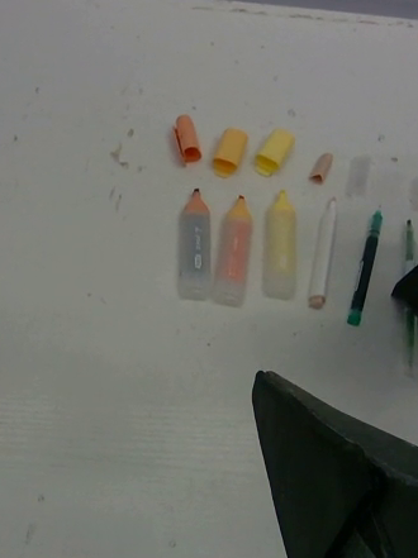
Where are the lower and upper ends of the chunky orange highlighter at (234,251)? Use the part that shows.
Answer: (229,305) and (240,196)
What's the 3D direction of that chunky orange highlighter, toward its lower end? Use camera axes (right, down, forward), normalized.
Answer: [-0.11, 0.90, -0.41]
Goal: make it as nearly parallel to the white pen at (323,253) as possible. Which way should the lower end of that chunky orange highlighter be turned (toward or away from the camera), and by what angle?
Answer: Turn it toward the camera by 6 degrees.
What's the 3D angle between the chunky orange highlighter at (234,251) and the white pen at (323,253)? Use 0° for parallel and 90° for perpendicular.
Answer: 9 degrees.
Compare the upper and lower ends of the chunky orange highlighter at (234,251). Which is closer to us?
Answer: The lower end.
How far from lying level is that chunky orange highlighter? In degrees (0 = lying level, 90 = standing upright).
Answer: 3 degrees.
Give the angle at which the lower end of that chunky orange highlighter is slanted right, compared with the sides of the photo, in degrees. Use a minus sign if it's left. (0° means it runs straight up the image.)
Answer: -6
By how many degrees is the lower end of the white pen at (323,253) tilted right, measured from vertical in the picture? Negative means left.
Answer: -9
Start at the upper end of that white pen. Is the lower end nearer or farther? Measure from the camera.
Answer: Nearer.
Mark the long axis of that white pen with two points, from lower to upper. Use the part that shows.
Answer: (315,308) and (332,197)
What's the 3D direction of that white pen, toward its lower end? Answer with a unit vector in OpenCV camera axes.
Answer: [-0.23, 0.84, -0.50]
